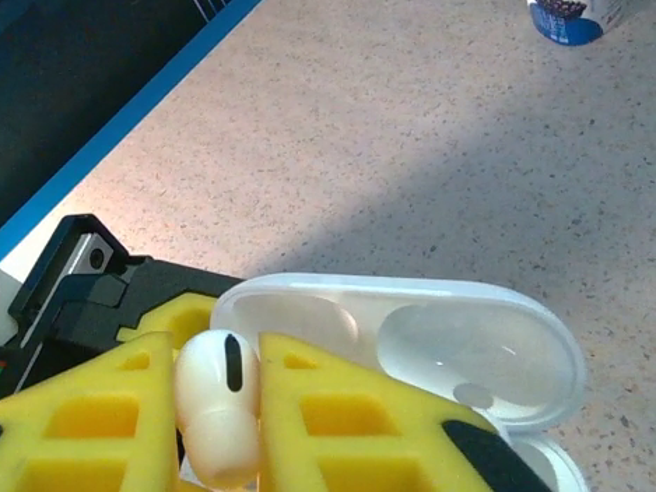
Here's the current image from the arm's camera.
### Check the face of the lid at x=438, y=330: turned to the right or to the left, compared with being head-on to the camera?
Left.

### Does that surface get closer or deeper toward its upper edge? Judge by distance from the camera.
Closer.

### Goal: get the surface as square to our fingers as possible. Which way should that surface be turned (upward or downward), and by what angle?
Turn it 15° down.

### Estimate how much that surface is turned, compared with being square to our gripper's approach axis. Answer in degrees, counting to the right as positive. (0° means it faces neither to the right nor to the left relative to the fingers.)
-32

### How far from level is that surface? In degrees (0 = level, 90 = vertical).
50°.

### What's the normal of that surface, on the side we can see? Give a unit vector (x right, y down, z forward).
x=-0.34, y=0.31, z=-0.89

